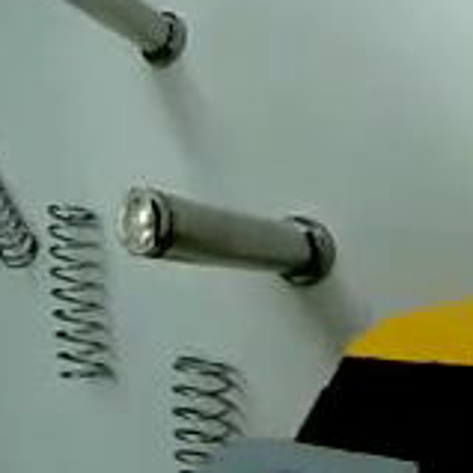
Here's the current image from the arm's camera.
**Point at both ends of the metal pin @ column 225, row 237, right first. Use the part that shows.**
column 335, row 254 and column 118, row 215

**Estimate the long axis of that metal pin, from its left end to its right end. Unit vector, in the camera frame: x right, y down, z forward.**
x=0.60, y=0.08, z=0.80

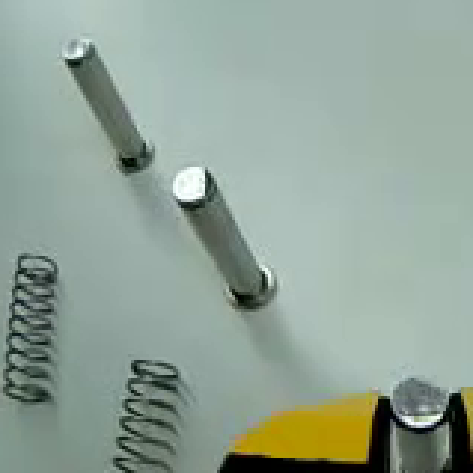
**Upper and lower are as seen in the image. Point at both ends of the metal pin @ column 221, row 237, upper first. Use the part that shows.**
column 184, row 168 and column 261, row 305

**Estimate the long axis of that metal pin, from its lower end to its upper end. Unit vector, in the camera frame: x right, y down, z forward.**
x=-0.28, y=-0.53, z=-0.80

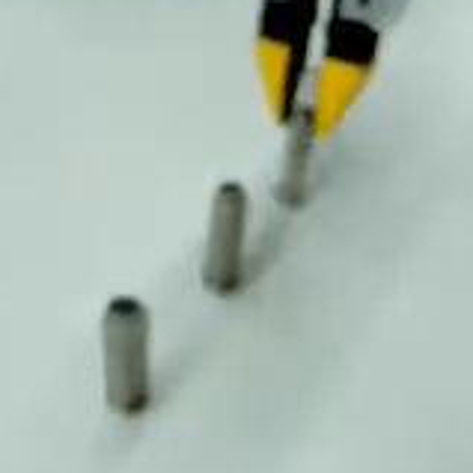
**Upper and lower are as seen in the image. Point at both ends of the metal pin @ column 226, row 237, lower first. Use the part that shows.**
column 220, row 293 and column 231, row 182

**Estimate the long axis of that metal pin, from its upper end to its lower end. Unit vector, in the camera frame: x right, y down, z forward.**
x=-0.09, y=0.75, z=0.66

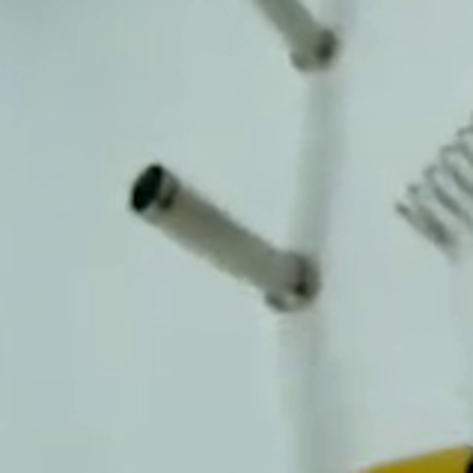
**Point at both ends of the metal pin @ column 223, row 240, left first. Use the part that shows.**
column 136, row 179 and column 313, row 296

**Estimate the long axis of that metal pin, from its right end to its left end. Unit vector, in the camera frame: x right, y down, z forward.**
x=-0.59, y=-0.38, z=-0.71

